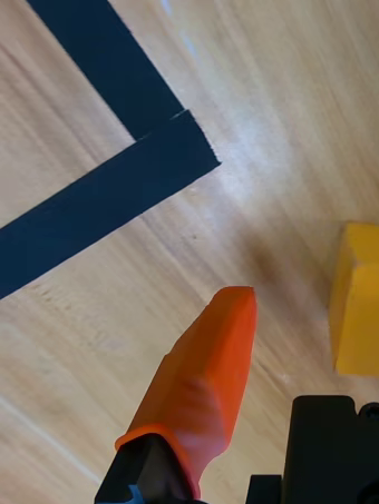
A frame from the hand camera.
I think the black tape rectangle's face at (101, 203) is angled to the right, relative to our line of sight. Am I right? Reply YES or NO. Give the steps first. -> Normal (right, down, forward): [-0.23, 0.34, -0.91]
Result: NO
